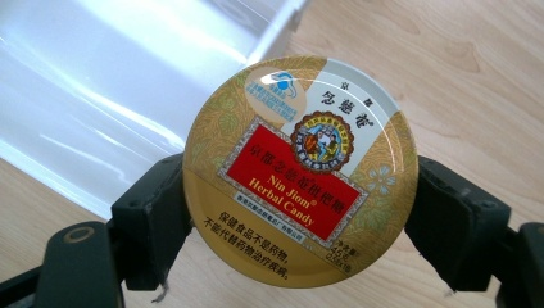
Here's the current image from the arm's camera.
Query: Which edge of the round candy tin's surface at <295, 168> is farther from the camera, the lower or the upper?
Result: the lower edge
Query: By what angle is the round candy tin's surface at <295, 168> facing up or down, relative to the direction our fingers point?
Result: up by 13 deg
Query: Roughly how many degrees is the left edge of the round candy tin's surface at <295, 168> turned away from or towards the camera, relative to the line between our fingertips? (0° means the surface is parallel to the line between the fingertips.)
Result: away from the camera by 1 deg
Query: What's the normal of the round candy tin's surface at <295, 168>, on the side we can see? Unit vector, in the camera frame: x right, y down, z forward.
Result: [-0.02, 0.09, -1.00]
